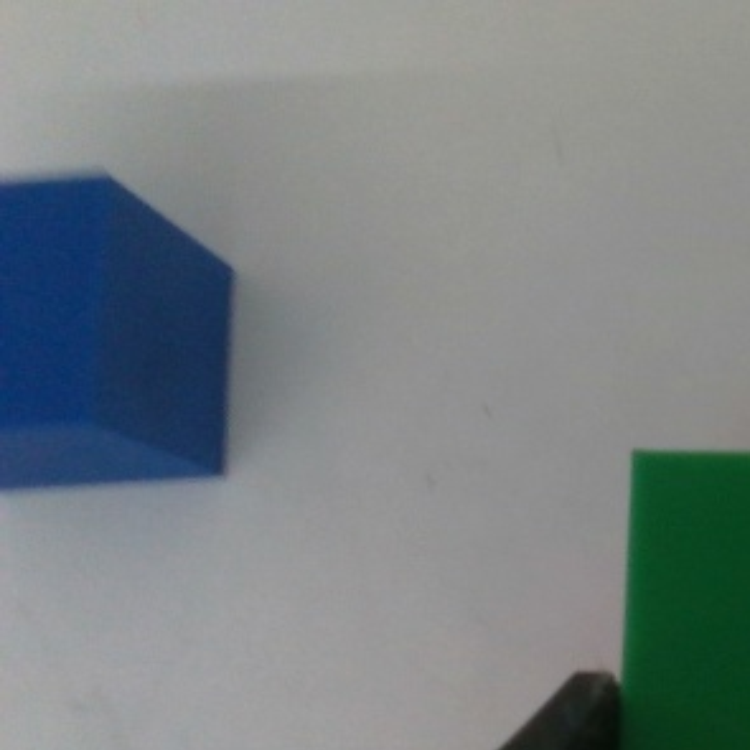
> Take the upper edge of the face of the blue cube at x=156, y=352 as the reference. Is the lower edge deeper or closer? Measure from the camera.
Closer
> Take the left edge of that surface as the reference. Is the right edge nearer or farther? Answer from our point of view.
Farther
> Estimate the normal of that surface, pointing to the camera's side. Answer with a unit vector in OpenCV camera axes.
(0.94, -0.09, -0.33)
